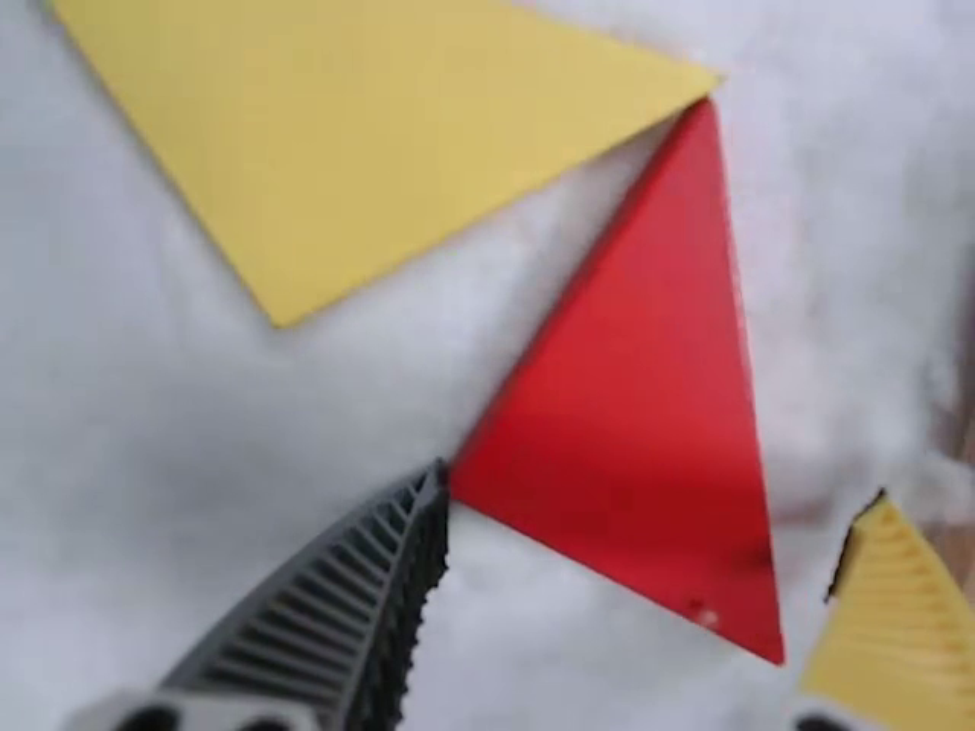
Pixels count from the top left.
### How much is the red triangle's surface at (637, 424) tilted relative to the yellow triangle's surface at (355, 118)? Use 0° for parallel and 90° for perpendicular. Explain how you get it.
Normal (right, down, forward): [0.00, 0.38, -0.93]
Other normal: [-0.01, 0.33, -0.94]
Result: 3 degrees.

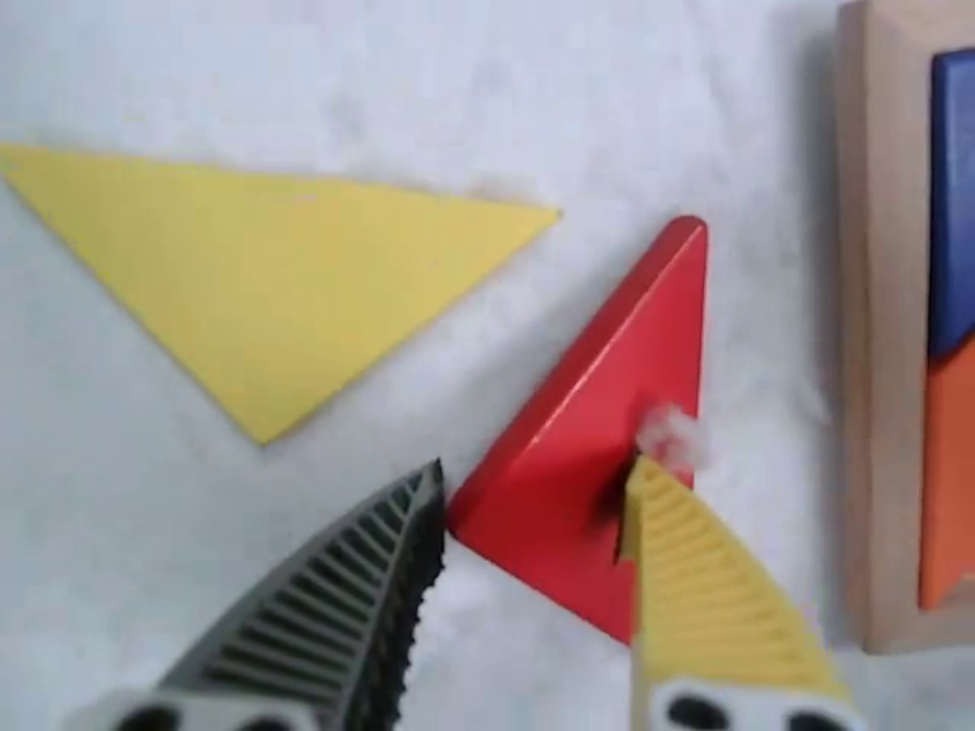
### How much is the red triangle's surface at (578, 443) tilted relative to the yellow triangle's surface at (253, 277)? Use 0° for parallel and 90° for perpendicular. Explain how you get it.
Normal (right, down, forward): [0.20, 0.33, -0.92]
Other normal: [0.01, 0.28, -0.96]
Result: 12 degrees.

